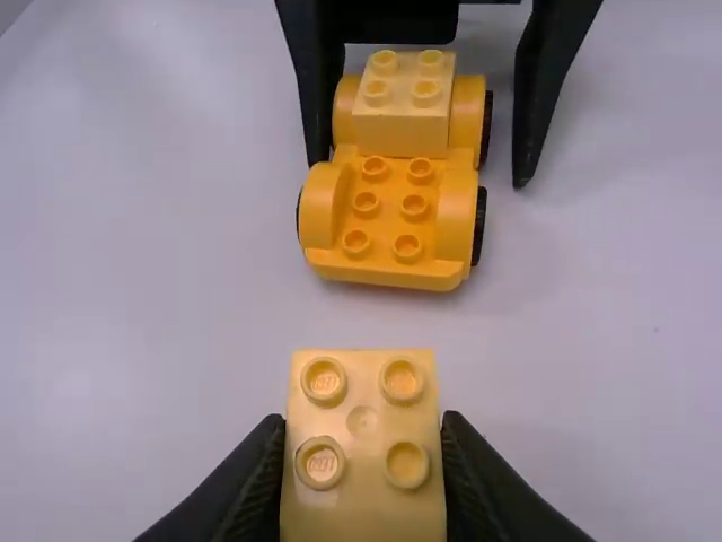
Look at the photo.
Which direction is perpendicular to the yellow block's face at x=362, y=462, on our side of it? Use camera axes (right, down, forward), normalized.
(-0.03, -0.50, -0.87)
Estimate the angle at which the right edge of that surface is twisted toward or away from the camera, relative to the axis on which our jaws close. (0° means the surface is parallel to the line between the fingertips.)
toward the camera by 1 degree
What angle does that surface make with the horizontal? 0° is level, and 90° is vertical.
7 degrees
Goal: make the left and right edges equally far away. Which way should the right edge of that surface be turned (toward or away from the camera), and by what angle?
turn it away from the camera by 1 degree
